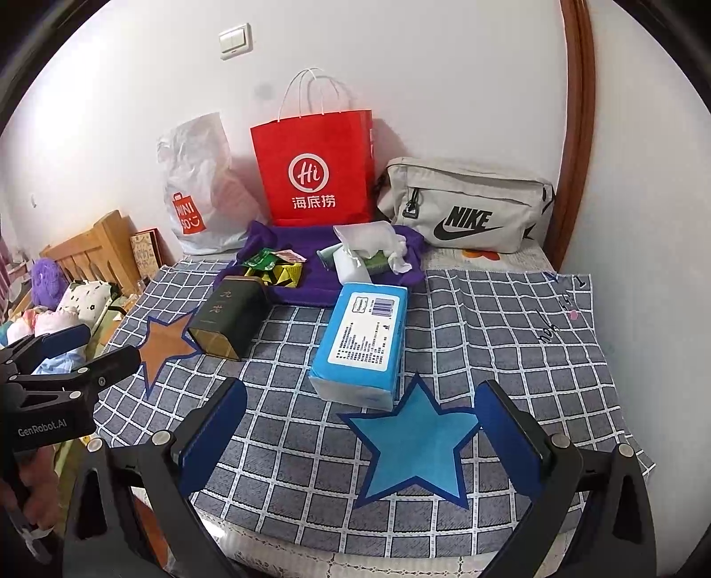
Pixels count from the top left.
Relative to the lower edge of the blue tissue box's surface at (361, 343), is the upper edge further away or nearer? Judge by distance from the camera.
Further away.
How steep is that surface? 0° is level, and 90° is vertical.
1°.
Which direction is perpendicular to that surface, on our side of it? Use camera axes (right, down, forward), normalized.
(-0.08, -0.75, -0.66)
